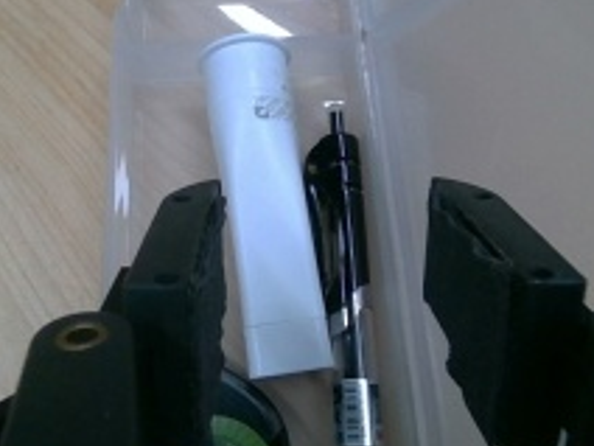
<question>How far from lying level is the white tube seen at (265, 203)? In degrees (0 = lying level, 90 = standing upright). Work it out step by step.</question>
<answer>Ends: upper (238, 35); lower (292, 372)
Axis, lower to upper (right, down, forward): [-0.16, -0.98, 0.14]
Up: [0.05, -0.30, -0.95]
Result: 9 deg.</answer>
